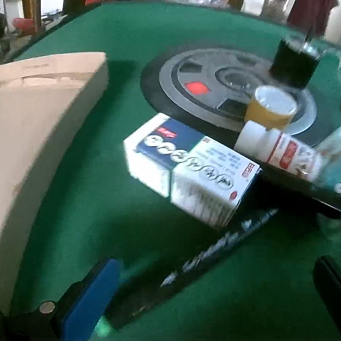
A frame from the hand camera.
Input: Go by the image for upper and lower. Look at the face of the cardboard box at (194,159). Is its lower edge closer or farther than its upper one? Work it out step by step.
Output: Normal (right, down, forward): x=0.01, y=-0.60, z=-0.80
Result: Closer.
